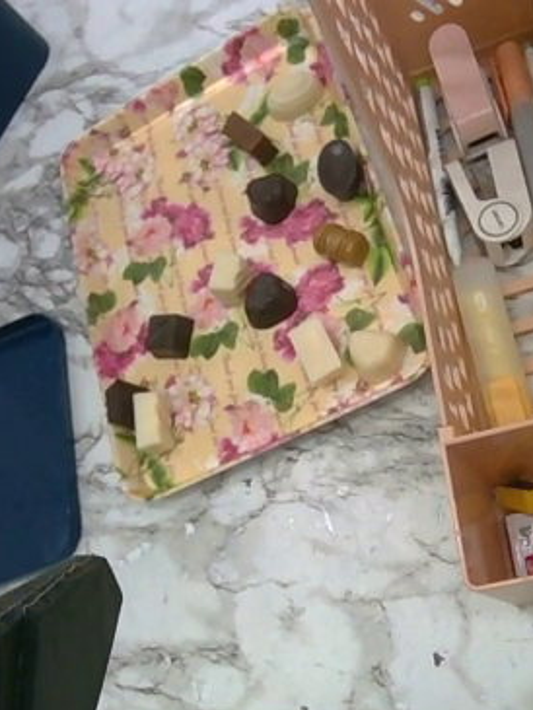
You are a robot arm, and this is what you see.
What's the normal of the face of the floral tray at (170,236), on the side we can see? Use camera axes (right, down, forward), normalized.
[-0.47, -0.36, -0.80]
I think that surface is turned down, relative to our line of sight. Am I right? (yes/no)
No.
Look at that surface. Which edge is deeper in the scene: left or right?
The left edge.
